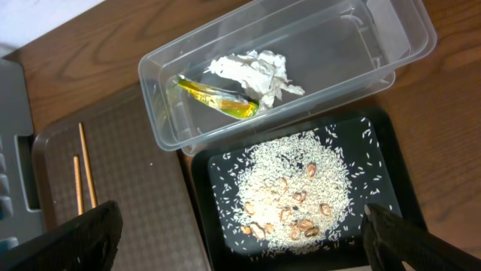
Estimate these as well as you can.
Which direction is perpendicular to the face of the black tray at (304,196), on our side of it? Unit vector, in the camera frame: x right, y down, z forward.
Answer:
x=-0.25, y=-0.07, z=-0.97
